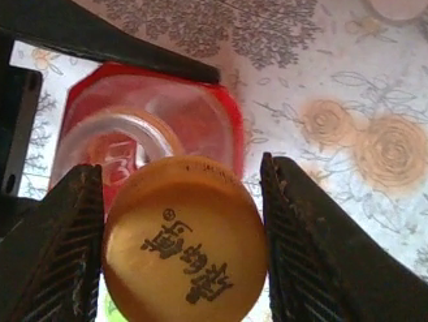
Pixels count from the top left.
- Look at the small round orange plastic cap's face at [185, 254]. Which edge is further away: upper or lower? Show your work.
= Normal (right, down, forward): x=0.11, y=0.21, z=-0.97
Result: the lower edge
